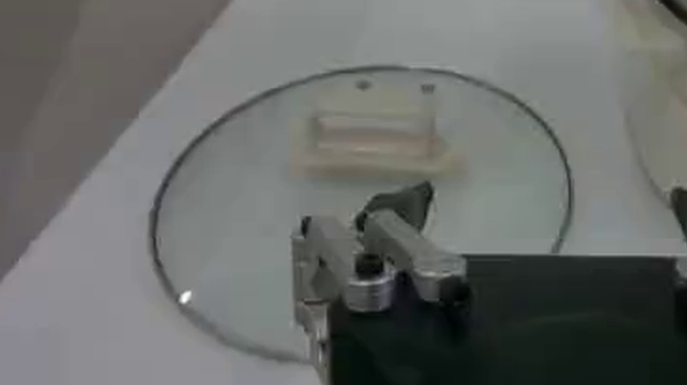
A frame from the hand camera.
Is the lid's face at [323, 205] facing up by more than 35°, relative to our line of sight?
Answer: Yes
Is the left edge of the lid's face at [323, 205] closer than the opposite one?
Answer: No
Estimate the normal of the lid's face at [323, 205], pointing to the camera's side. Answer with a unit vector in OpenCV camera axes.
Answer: [-0.10, -0.71, -0.70]
